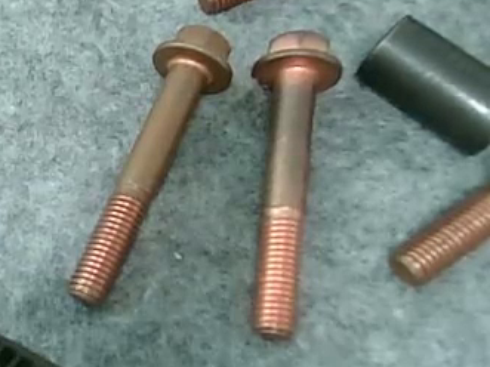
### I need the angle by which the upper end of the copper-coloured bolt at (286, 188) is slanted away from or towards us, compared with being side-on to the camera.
21 deg away

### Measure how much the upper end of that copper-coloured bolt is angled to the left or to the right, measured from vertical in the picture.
5 deg right

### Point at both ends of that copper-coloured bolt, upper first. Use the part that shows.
(300, 31) and (272, 338)

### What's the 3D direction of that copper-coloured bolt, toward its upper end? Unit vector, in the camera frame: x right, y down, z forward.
x=0.09, y=-0.93, z=0.35

